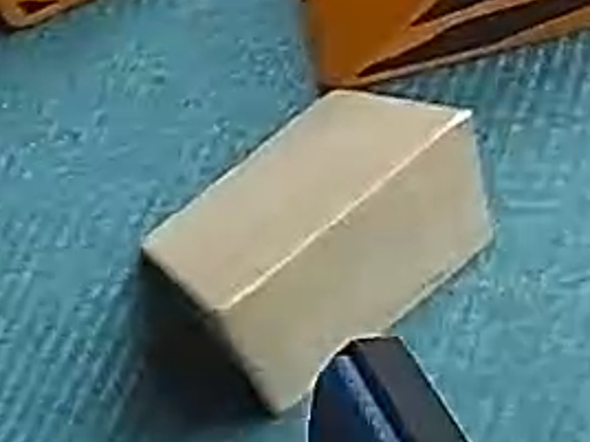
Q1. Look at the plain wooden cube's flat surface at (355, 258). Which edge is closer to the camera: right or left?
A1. the left edge

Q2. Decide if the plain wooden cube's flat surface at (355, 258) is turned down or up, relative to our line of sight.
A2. down

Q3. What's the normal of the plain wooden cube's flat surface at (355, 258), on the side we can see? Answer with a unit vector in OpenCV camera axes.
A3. (0.54, 0.50, -0.68)

